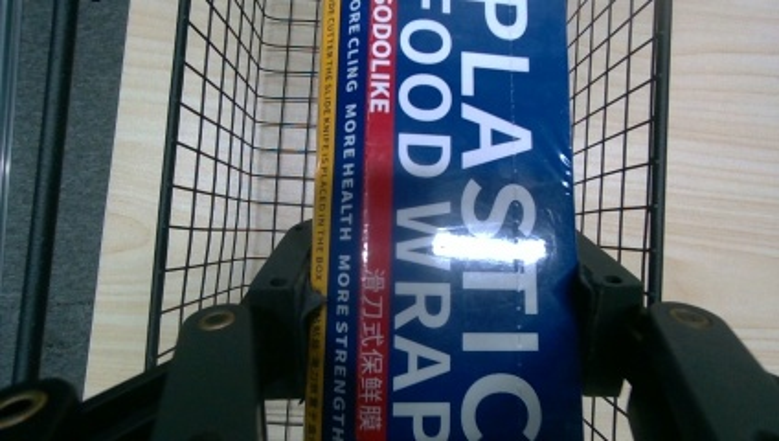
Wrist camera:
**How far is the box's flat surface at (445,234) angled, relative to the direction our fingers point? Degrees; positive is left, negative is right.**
-6

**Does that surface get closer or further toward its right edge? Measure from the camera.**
further

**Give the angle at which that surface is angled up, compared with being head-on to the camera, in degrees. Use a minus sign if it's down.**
6

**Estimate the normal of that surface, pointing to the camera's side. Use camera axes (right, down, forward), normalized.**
[0.09, -0.14, -0.99]

